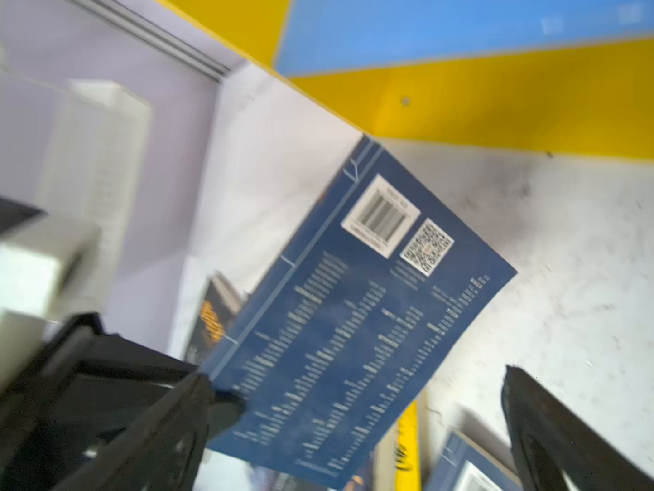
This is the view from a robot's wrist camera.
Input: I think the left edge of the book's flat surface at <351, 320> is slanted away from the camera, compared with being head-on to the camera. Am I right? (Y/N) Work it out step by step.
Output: Normal (right, down, forward): x=0.09, y=0.38, z=-0.92
Result: N
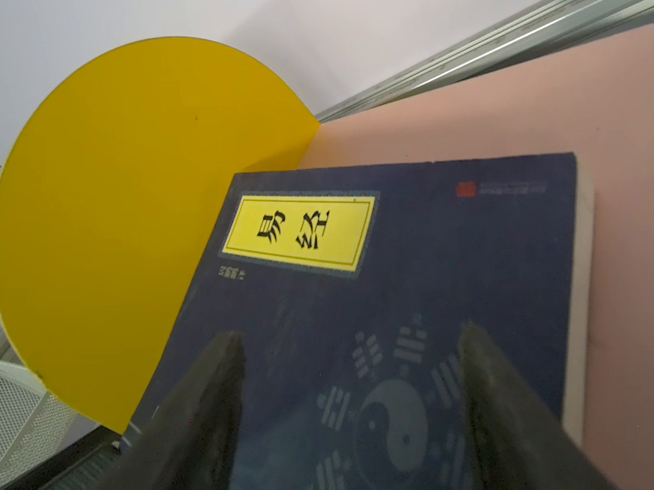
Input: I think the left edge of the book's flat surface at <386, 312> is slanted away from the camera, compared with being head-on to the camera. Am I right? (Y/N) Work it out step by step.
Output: Normal (right, down, forward): x=-0.63, y=-0.37, z=-0.68
Result: Y
